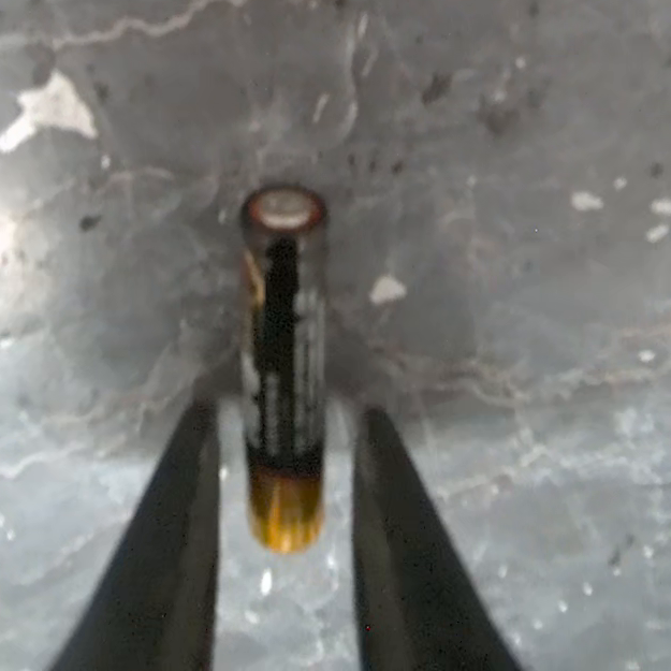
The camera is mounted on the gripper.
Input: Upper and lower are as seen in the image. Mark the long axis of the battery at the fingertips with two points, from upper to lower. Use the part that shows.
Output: (285,186) and (280,552)
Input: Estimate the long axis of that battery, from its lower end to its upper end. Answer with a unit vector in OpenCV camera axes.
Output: [0.04, -0.80, -0.59]
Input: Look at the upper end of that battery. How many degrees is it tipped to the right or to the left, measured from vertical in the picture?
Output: to the right by 1 deg
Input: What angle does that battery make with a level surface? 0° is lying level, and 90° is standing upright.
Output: 4 deg
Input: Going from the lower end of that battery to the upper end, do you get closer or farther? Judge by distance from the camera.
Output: closer
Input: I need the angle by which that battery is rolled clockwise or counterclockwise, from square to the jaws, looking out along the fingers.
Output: clockwise by 1 deg
